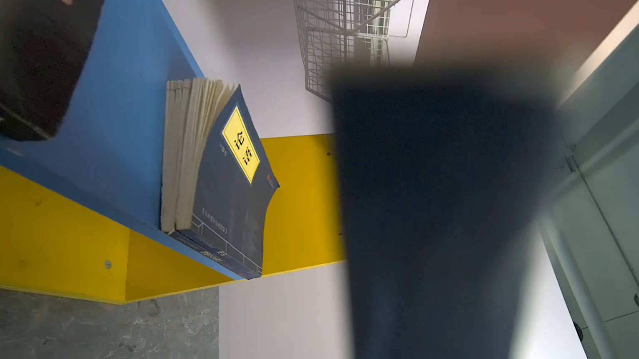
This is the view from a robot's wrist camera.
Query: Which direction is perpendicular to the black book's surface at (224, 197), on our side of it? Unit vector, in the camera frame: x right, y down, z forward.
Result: x=0.99, y=0.04, z=-0.12
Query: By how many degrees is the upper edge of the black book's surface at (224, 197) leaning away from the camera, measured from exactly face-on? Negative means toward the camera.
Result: -5
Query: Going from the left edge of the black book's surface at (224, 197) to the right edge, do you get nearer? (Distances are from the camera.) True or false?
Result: False
